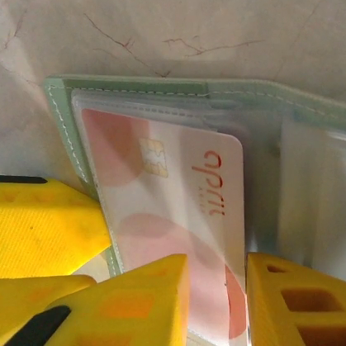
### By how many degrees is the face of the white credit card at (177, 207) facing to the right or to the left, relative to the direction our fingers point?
to the left by 28 deg

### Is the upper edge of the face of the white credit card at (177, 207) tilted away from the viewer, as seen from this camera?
no

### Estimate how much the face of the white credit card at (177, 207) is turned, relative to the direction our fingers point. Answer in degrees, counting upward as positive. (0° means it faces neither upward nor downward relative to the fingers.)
-2

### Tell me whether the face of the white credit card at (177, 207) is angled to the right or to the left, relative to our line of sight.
to the left

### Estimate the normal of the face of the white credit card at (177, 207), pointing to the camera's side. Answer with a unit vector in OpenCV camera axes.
(-0.56, 0.47, -0.68)

